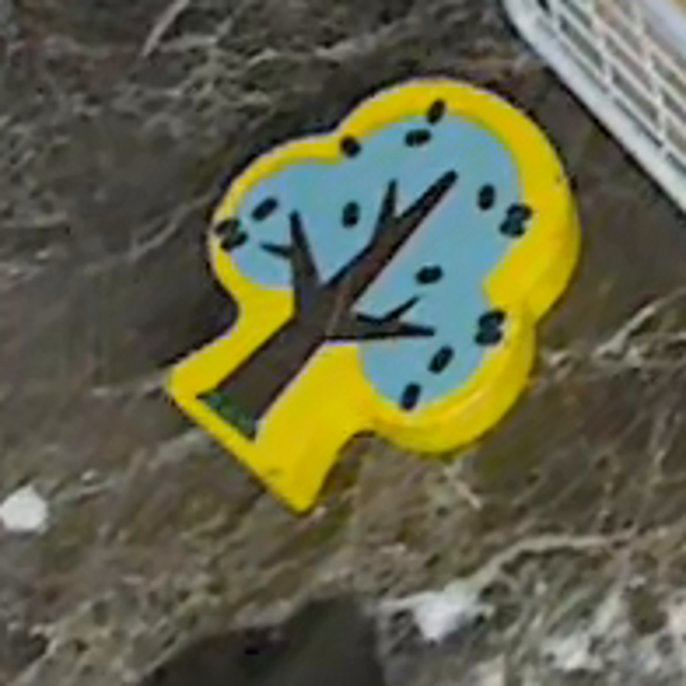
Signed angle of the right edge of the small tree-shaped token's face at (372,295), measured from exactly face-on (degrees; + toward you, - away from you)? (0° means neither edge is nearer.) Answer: 14
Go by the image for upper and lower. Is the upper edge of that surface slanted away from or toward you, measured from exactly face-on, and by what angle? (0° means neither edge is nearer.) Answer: 18 degrees away
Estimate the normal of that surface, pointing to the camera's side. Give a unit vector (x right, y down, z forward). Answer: [-0.24, -0.29, -0.93]
